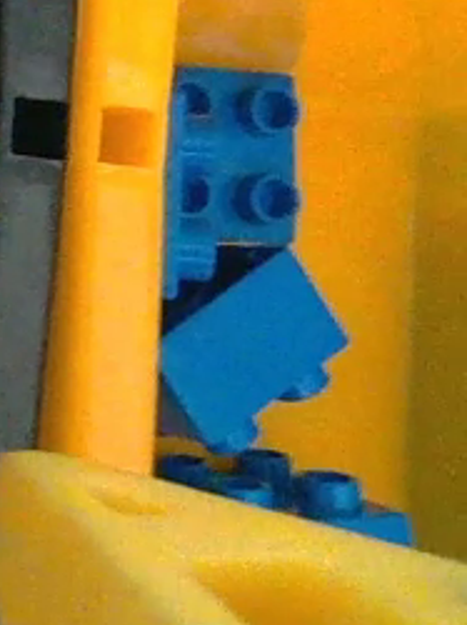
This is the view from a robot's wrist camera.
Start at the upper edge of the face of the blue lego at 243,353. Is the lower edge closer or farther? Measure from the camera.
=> farther
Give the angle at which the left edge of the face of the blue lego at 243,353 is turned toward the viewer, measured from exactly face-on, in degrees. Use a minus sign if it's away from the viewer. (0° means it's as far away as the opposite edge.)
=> 37
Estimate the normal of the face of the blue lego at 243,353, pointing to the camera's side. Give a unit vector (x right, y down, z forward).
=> (0.59, 0.08, -0.80)
